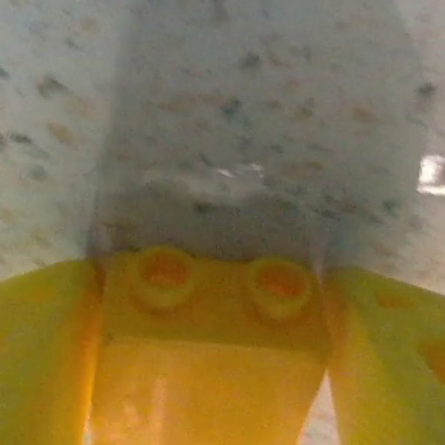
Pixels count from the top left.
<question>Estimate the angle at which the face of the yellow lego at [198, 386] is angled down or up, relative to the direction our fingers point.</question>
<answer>0°</answer>
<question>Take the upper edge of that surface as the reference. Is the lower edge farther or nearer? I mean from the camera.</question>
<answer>farther</answer>
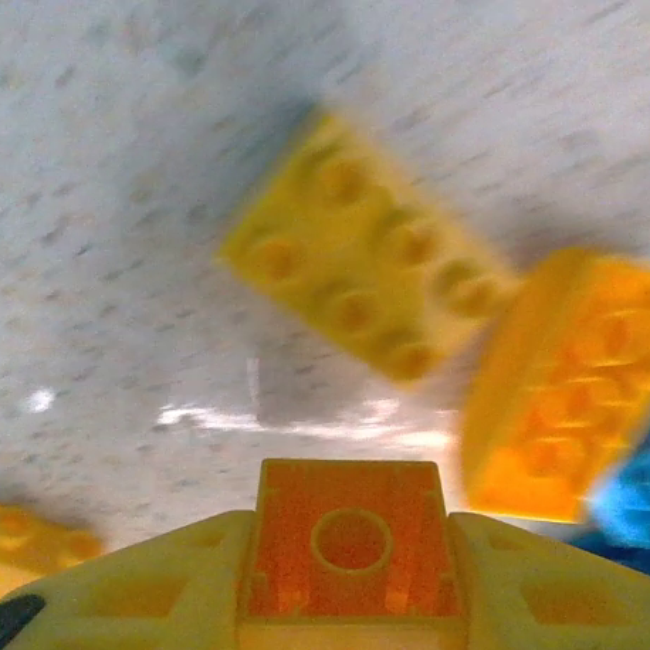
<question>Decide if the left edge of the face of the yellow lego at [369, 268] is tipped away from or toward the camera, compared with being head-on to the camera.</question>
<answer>toward the camera</answer>
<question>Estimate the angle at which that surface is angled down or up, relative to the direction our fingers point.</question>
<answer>down by 1°</answer>
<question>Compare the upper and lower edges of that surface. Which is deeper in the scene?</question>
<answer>the lower edge</answer>
